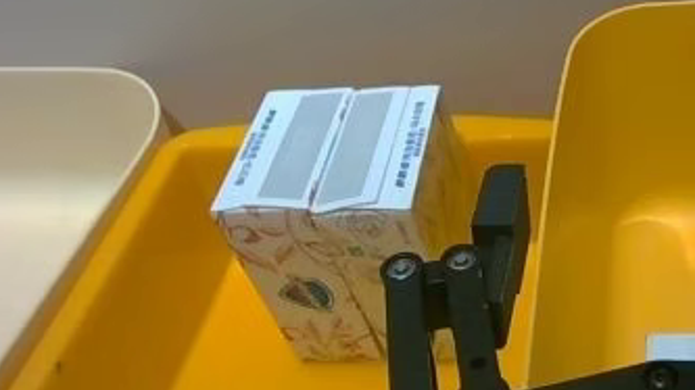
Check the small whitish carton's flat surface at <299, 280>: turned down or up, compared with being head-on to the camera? Down.
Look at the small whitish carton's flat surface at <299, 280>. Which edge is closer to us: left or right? Right.
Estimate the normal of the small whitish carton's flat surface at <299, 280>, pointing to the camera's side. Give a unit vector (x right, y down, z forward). [-0.27, 0.76, -0.59]
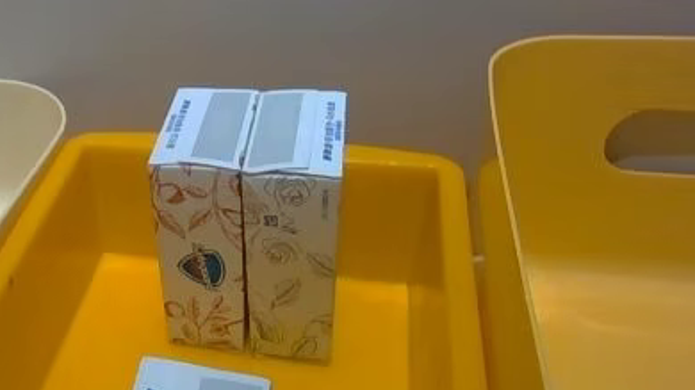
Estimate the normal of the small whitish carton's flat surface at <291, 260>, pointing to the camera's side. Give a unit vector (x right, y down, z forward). [-0.06, 0.59, -0.81]
